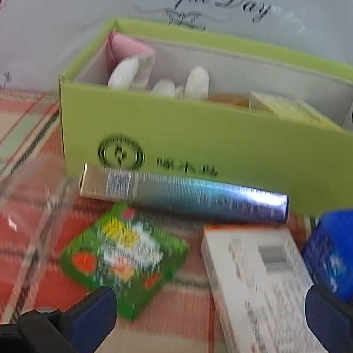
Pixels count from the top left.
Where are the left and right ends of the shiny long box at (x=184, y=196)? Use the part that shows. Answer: (x=79, y=178) and (x=288, y=215)
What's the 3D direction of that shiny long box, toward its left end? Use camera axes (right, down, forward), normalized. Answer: [-0.98, -0.18, -0.11]
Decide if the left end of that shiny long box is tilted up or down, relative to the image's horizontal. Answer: up
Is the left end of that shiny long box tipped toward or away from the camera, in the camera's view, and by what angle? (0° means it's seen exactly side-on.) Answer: 8 degrees toward
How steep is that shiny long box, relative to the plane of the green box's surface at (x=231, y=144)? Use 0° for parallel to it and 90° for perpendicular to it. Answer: 4 degrees
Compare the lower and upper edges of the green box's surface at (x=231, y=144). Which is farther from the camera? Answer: lower
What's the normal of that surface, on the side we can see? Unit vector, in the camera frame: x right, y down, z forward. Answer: [-0.10, 0.65, -0.75]
